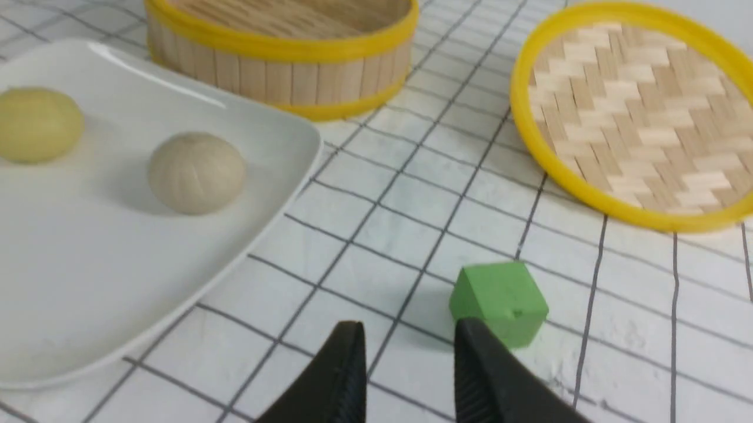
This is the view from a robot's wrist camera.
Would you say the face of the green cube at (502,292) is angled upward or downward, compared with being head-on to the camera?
upward
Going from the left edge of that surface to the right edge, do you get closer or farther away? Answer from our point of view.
farther away
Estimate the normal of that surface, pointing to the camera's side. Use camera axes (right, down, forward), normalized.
(0.09, -0.72, -0.69)
